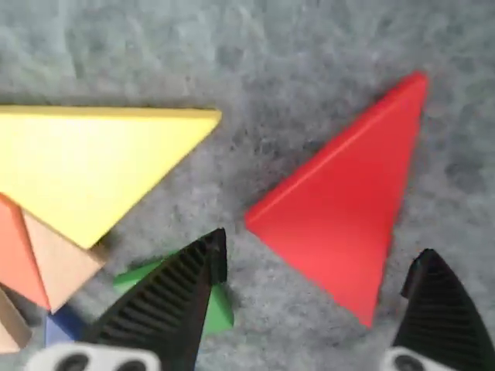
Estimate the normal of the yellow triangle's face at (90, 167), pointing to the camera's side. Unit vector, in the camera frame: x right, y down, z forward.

x=-0.03, y=0.50, z=-0.86

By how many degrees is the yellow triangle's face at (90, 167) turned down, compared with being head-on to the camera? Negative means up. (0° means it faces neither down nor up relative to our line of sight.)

30

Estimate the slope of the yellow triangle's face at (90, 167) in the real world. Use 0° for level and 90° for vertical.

1 degree

